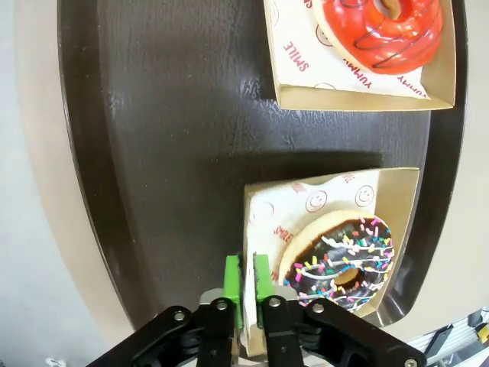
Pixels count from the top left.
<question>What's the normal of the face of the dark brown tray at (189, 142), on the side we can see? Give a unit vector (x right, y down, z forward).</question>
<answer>[0.05, 0.37, -0.93]</answer>
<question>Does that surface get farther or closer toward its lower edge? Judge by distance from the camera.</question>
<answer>Farther</answer>
